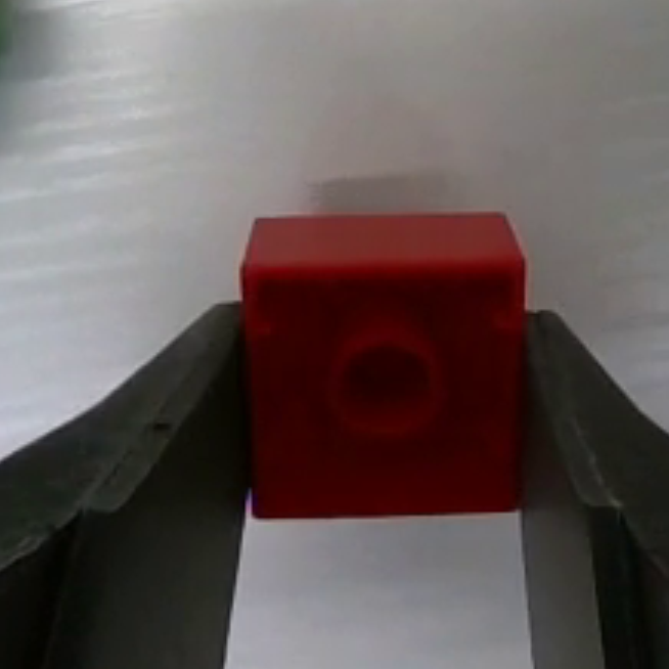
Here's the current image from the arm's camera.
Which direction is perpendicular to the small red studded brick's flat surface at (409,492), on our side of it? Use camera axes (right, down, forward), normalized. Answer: x=-0.02, y=0.36, z=-0.93
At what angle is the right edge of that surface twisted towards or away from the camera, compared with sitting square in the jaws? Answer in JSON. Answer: {"direction": "away", "degrees": 4}
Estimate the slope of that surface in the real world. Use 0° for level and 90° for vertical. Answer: 1 deg.
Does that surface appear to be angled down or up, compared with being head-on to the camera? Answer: Down.
